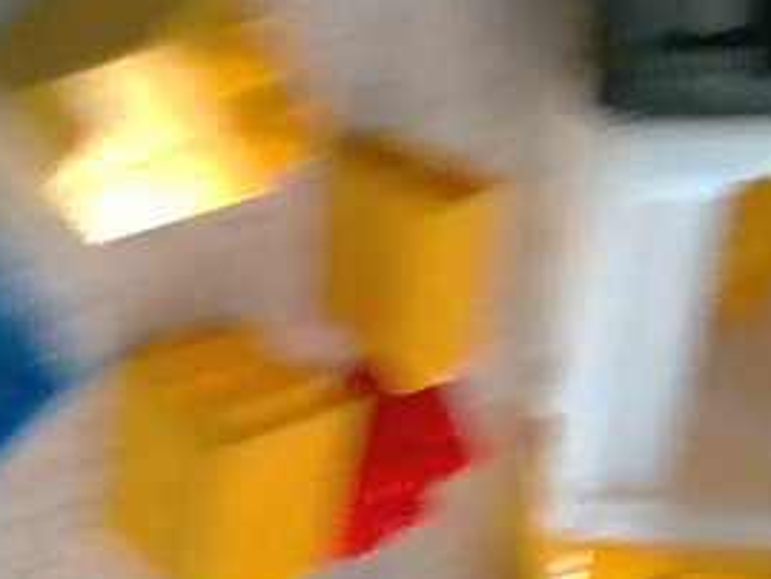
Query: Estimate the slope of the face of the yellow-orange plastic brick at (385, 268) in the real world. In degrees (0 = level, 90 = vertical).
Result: 89°
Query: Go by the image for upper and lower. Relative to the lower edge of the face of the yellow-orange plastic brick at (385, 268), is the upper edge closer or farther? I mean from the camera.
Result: Closer
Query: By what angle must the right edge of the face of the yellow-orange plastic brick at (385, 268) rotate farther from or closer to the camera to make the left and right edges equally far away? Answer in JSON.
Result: {"turn": "farther", "degrees": 47}
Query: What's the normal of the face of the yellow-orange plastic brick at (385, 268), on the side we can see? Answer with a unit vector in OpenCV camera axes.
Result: [-0.69, 0.33, -0.65]
